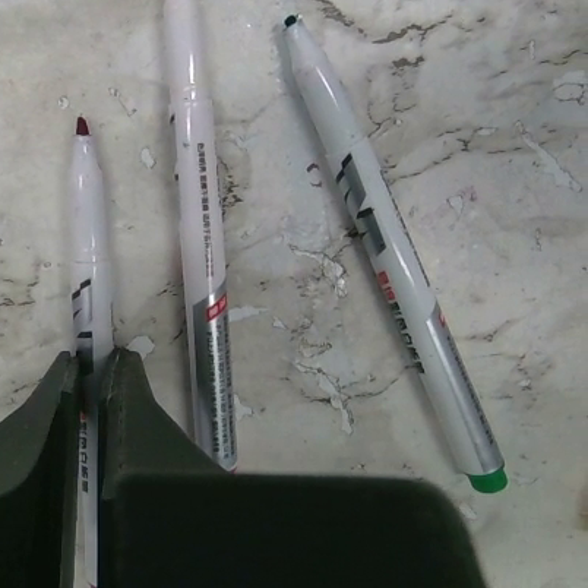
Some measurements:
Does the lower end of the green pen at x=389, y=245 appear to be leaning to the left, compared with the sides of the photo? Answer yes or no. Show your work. Ends: lower x=495, y=492; upper x=288, y=17
Result: No
